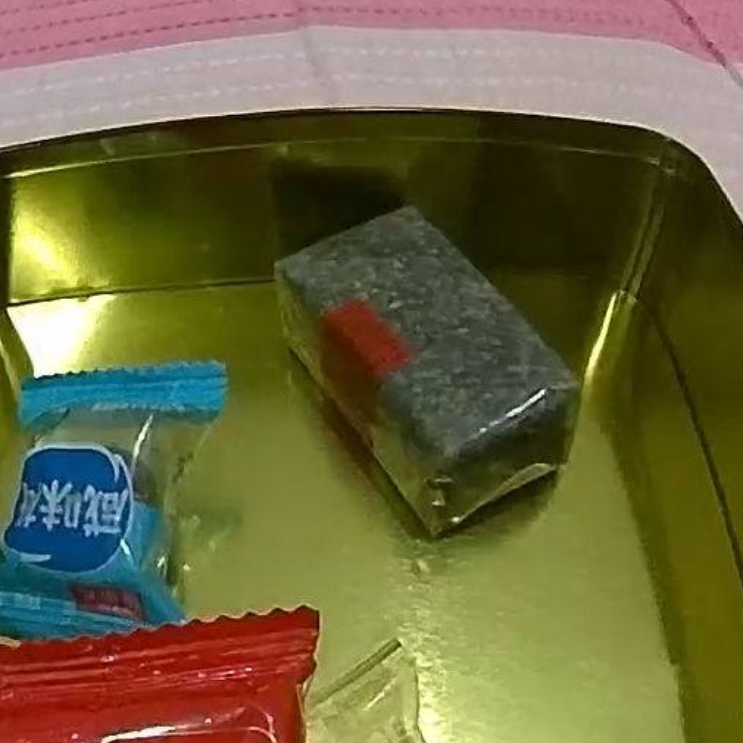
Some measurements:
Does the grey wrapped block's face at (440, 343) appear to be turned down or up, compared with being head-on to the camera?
up
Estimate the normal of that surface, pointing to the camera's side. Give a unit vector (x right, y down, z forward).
[0.04, -0.62, -0.78]
